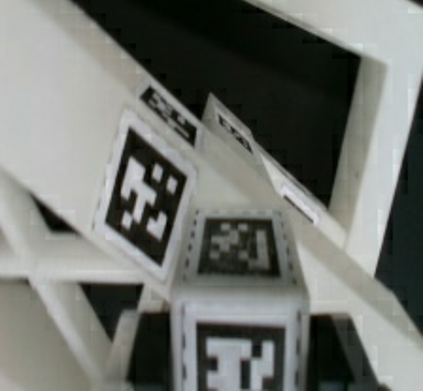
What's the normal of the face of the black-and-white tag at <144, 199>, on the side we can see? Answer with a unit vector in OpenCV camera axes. [0.01, 0.26, -0.96]
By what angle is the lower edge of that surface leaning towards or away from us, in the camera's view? away from us by 16 degrees
